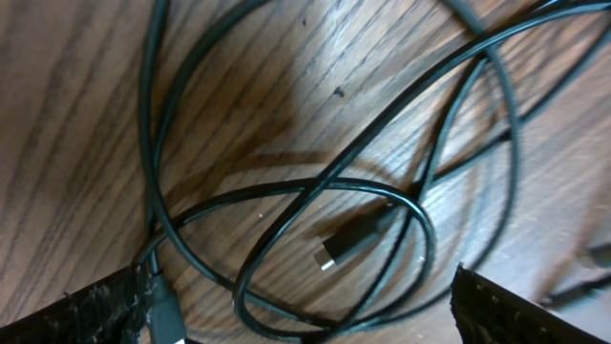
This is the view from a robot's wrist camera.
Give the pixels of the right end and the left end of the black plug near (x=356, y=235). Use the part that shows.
(x=397, y=207) and (x=316, y=262)
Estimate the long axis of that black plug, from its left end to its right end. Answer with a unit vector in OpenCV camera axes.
(0.83, -0.55, 0.07)
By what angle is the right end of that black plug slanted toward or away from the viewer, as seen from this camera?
6 deg away from the viewer
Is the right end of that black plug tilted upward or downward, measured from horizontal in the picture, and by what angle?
35 deg upward
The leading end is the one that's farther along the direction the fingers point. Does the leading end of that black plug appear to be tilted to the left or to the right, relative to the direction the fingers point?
to the right
